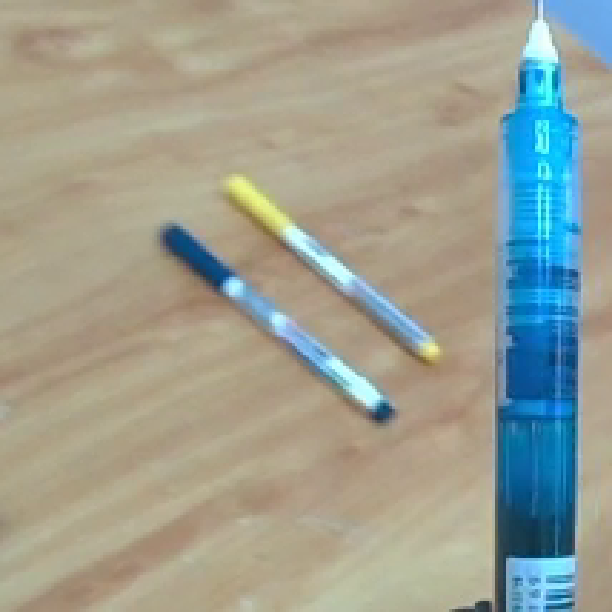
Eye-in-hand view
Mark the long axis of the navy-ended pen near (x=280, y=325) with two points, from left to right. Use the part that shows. (x=163, y=228) and (x=390, y=416)
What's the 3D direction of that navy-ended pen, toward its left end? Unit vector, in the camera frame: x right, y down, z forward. [-0.72, -0.59, 0.38]
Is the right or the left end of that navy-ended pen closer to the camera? The right end
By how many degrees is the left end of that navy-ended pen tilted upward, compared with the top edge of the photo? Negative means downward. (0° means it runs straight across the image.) 40
